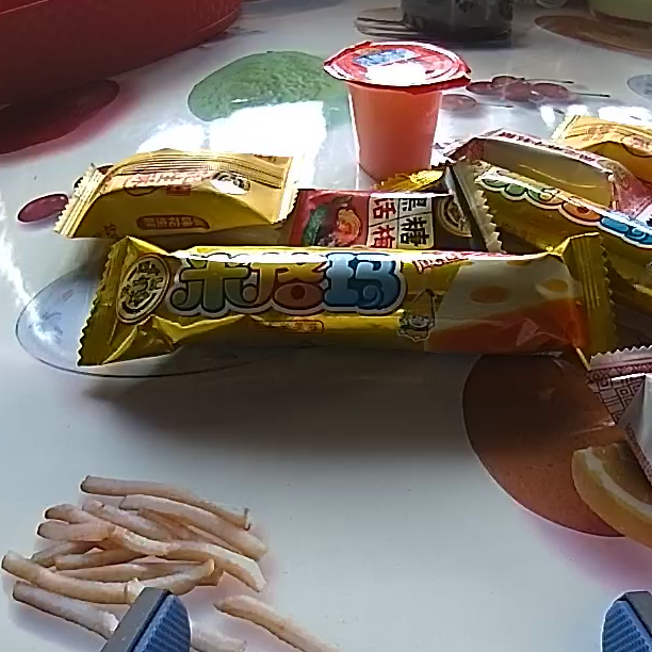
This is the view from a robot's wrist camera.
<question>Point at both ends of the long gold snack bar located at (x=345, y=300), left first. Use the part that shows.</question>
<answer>(x=78, y=306) and (x=613, y=310)</answer>
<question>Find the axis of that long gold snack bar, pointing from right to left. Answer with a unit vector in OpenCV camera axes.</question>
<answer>(-0.99, -0.01, 0.12)</answer>
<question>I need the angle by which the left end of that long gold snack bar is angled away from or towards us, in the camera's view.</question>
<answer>6 degrees away from us</answer>
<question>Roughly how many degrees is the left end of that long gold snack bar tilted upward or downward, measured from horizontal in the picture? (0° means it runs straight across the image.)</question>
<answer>0 degrees</answer>
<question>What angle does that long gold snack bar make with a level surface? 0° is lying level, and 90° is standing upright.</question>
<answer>0 degrees</answer>
